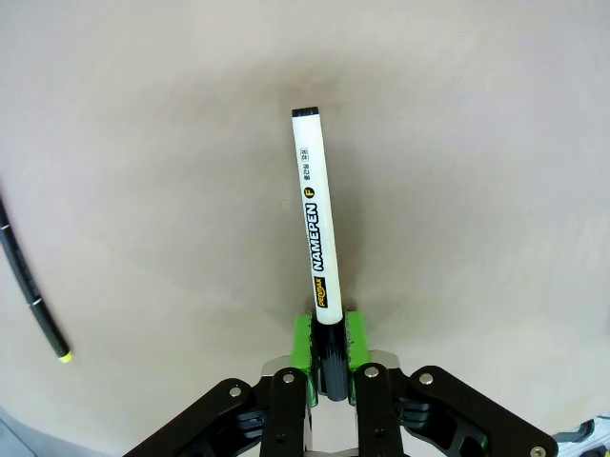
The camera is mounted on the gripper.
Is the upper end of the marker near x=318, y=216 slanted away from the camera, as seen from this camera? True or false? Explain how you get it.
Ends: upper x=303, y=108; lower x=331, y=324
Axis, lower to upper (right, down, forward): x=-0.13, y=-0.96, z=-0.23
Result: False

